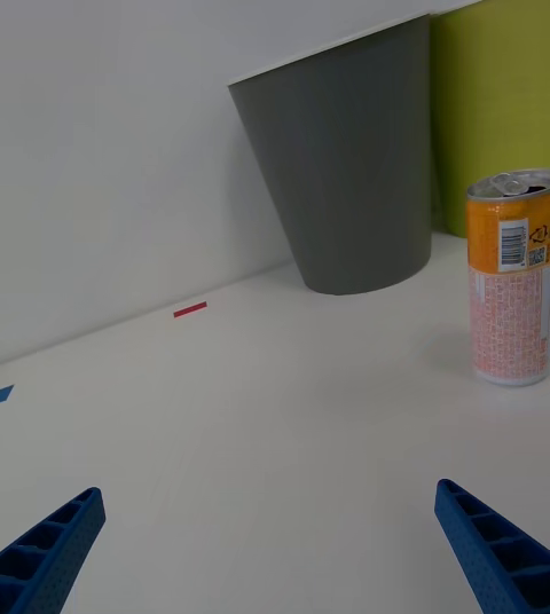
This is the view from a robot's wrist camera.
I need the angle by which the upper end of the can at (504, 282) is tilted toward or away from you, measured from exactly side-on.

Toward me by 27°.

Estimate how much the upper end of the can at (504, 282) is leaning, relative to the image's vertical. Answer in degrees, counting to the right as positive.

-1

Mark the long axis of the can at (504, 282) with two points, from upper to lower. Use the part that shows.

(502, 173) and (505, 385)

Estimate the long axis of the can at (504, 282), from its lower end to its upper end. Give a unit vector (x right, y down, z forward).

(-0.27, -0.88, -0.40)

